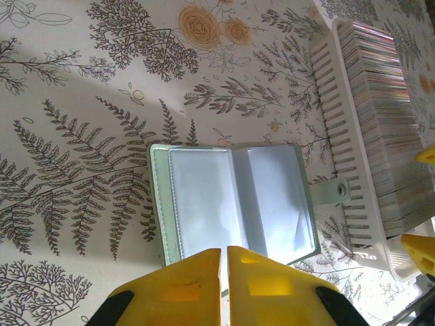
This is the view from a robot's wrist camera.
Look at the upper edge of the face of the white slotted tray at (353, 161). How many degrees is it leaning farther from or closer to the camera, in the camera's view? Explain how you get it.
Normal (right, down, forward): (-0.95, 0.10, -0.29)
Result: Closer by 8°.
